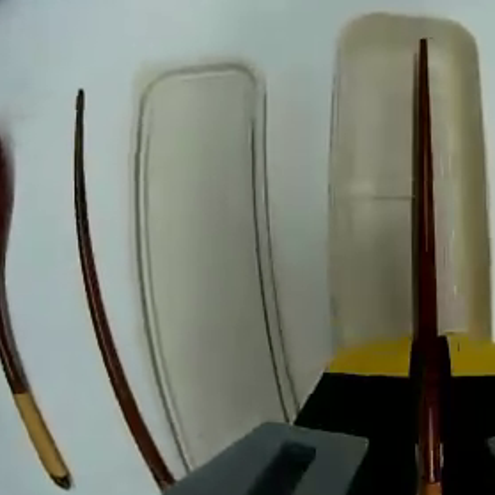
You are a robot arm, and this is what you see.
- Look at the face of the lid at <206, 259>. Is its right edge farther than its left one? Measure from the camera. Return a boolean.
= false
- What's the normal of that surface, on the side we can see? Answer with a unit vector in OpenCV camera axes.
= x=-0.23, y=-0.02, z=-0.97
